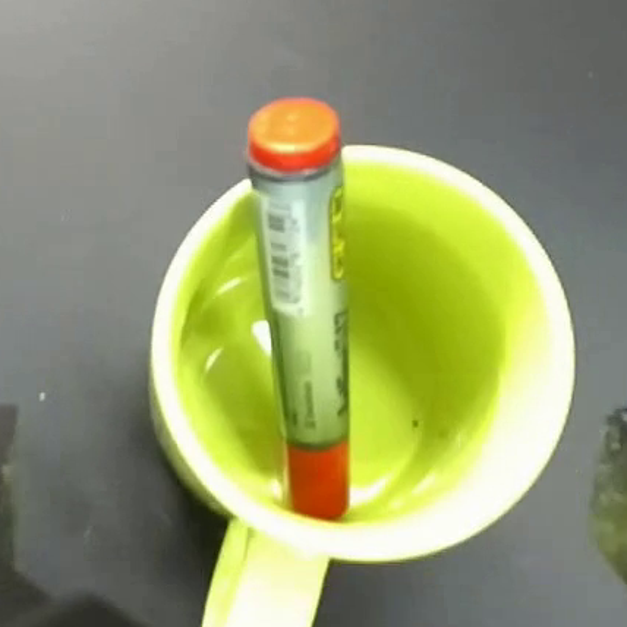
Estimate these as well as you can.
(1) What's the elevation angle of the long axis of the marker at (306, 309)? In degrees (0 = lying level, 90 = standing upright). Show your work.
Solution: Ends: lower (325, 519); upper (288, 99)
Axis, upper to lower (right, down, forward): [0.06, 0.69, 0.72]
Up: [0.17, -0.16, -0.97]
Result: 53 degrees
